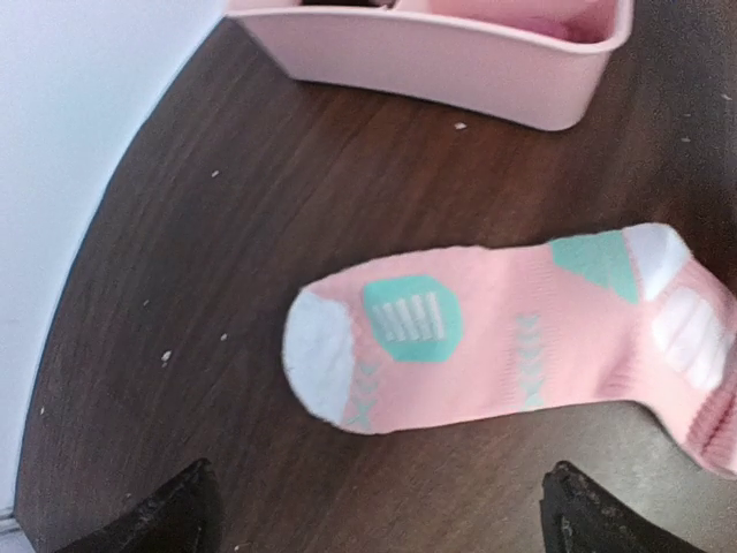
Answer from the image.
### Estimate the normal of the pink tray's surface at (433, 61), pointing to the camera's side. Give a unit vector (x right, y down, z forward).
(-0.38, 0.93, -0.05)

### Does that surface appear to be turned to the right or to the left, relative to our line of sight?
Left.

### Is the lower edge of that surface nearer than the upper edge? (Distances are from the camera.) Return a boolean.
False

